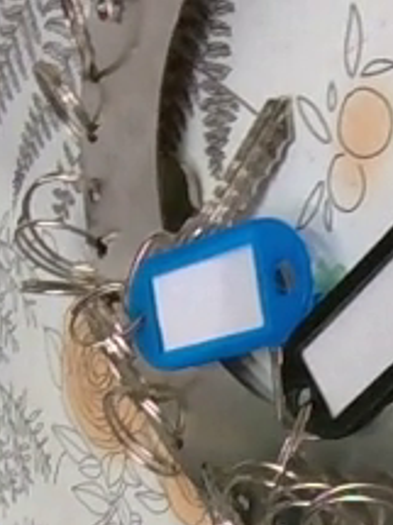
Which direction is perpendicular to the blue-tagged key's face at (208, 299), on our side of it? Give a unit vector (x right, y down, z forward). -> [-0.77, -0.07, -0.64]
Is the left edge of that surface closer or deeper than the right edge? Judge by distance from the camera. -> Deeper.
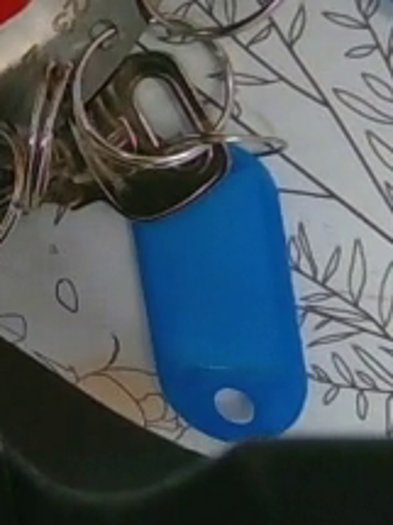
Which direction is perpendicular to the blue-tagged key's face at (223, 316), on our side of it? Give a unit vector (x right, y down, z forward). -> [-0.15, 0.35, -0.93]
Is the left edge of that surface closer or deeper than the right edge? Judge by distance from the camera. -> Deeper.
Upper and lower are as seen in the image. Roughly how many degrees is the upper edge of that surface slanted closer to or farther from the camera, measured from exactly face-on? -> Closer by 23 degrees.
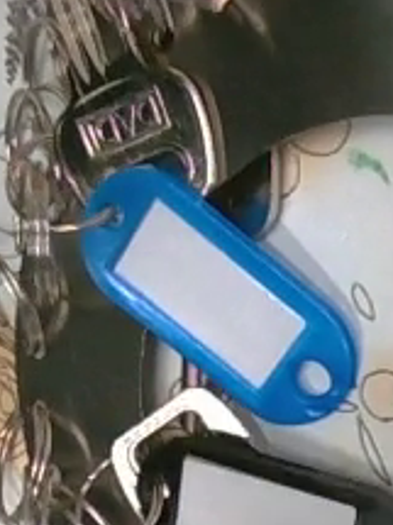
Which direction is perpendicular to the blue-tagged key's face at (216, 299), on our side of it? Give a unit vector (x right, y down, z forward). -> [-0.40, 0.00, -0.92]
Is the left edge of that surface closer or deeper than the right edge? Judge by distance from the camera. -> Deeper.
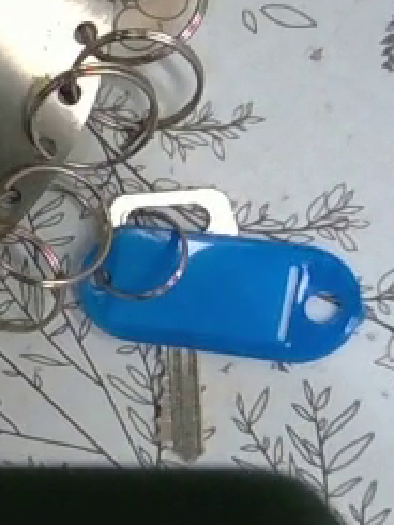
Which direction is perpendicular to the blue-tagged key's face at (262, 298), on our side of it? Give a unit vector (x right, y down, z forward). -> [0.32, 0.09, -0.94]
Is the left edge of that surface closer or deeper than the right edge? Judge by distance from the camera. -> Closer.
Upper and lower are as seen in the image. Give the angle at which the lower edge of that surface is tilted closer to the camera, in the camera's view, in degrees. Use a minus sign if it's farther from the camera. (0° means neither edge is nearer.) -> -8
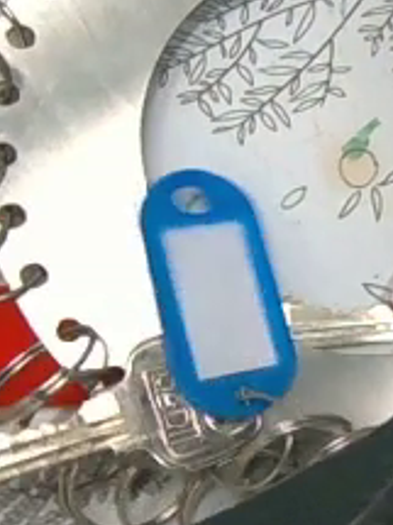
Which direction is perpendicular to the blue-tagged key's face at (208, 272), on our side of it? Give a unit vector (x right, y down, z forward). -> [0.09, -0.35, -0.93]
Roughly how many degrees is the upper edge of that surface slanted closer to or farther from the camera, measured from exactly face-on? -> Farther by 20 degrees.
